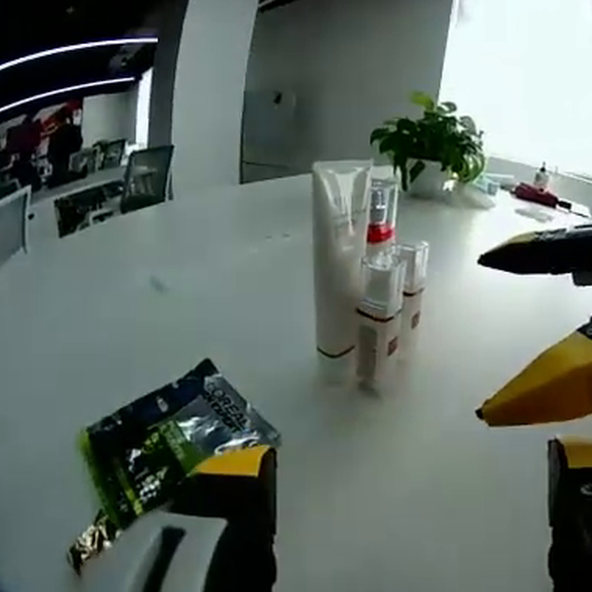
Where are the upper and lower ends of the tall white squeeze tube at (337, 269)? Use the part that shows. (344, 158) and (336, 380)
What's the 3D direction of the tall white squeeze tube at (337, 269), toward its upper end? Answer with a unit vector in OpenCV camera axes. [-0.03, -0.90, -0.44]
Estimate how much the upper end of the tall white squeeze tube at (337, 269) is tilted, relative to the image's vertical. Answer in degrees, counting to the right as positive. 2
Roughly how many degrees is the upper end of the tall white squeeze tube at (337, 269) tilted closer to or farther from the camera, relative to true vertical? 3° farther from the camera
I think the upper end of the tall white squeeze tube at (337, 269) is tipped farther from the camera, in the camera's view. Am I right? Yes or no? No
